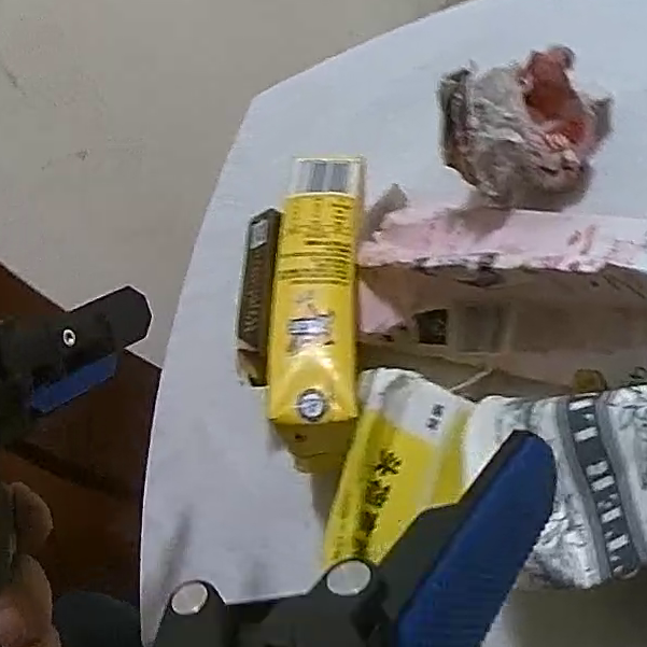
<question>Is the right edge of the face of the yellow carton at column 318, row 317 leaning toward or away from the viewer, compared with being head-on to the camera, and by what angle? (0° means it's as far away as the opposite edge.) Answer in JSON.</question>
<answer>{"direction": "toward", "degrees": 3}</answer>
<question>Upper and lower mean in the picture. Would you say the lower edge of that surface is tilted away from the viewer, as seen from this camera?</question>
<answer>Nope.</answer>
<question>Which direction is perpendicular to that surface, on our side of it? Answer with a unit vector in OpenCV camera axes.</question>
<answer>x=-0.04, y=-0.50, z=-0.86</answer>
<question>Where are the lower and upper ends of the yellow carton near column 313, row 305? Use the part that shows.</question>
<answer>column 313, row 457 and column 330, row 154</answer>
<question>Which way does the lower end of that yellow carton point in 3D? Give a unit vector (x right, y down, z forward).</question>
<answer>x=-0.05, y=0.86, z=-0.51</answer>
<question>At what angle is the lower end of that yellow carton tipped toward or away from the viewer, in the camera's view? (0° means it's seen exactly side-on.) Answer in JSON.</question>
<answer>{"direction": "toward", "degrees": 34}</answer>
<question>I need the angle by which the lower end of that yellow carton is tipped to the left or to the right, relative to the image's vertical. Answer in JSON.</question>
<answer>{"direction": "left", "degrees": 3}</answer>
